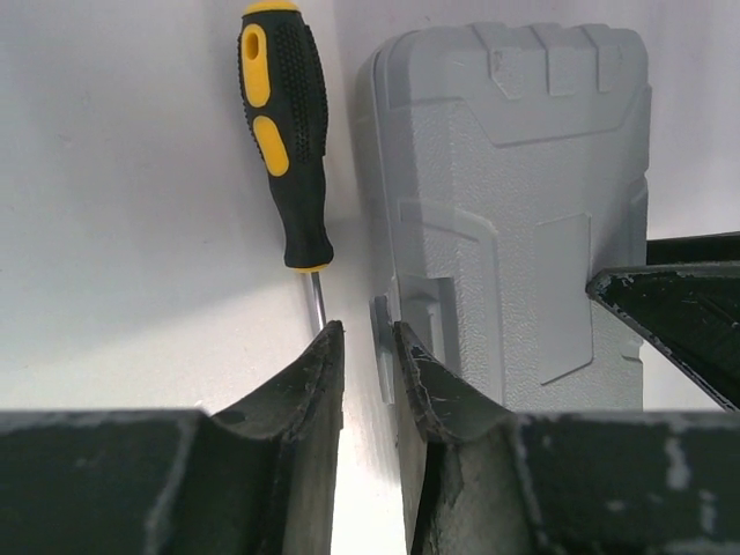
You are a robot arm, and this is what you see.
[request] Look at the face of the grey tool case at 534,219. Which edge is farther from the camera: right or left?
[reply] right
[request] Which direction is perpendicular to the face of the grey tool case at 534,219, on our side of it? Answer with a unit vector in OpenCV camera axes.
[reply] [0.43, 0.16, -0.89]
